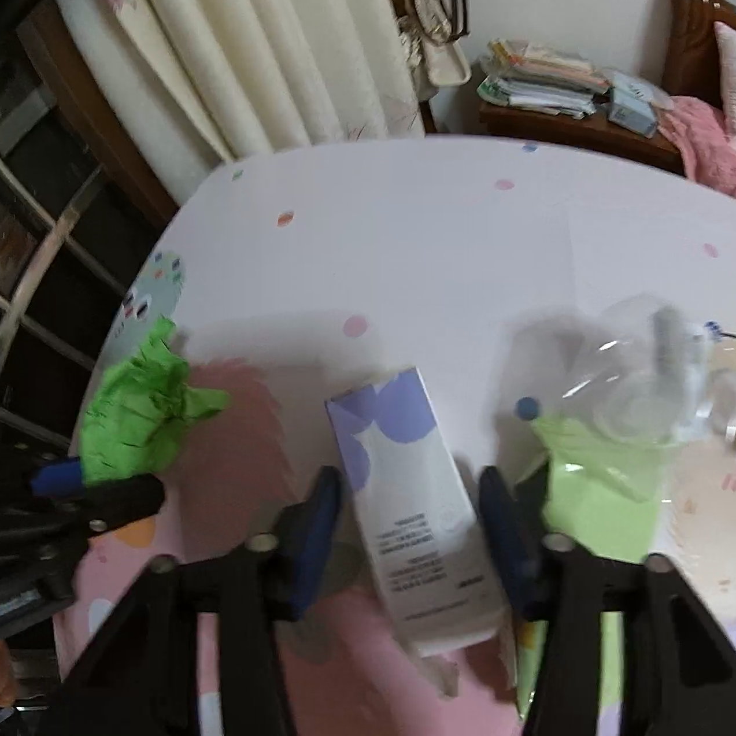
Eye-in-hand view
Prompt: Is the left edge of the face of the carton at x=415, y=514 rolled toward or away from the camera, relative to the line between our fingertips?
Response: Away.

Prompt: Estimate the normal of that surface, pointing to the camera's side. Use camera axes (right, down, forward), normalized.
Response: x=-0.25, y=-0.42, z=-0.87

